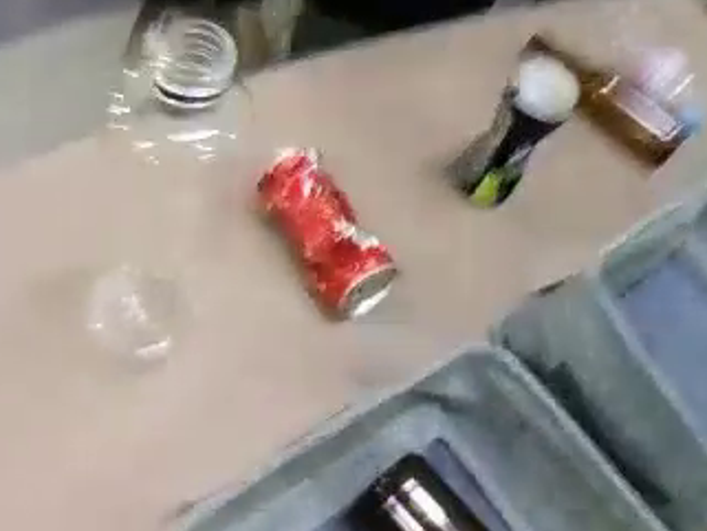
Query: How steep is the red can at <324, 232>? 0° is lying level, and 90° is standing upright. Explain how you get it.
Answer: Ends: lower <374, 305>; upper <276, 157>
Axis, upper to lower (right, down, forward): (0.52, 0.76, -0.39)
Up: (0.29, -0.57, -0.77)
Result: 1°.
